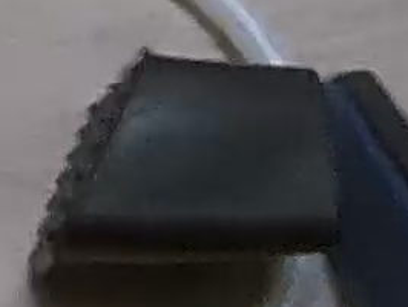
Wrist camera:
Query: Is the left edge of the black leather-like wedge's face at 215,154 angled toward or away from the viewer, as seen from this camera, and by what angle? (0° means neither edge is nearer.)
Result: Toward by 19°.
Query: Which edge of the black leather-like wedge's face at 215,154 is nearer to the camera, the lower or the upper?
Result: Lower.
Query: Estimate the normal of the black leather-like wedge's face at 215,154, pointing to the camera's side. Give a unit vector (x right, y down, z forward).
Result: [0.29, -0.38, -0.88]
